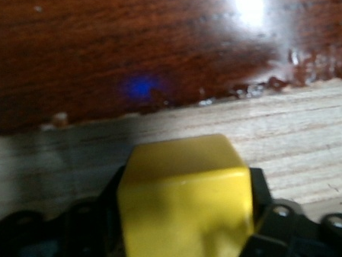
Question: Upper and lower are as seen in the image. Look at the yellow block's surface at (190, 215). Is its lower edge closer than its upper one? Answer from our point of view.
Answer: No.

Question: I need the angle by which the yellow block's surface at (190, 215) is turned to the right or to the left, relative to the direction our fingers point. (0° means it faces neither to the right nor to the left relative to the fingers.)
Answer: Right by 4°.

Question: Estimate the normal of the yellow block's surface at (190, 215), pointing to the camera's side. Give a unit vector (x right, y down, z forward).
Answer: (-0.07, 0.19, -0.98)

